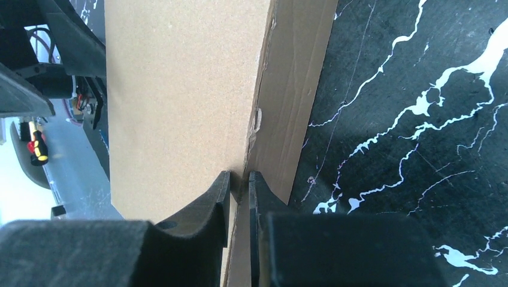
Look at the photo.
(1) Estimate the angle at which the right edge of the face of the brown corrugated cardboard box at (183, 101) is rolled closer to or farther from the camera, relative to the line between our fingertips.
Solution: Closer by 41°
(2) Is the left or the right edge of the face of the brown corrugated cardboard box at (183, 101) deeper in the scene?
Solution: Left
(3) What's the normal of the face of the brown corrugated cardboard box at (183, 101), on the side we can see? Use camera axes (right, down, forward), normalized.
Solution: [-0.65, 0.14, -0.75]
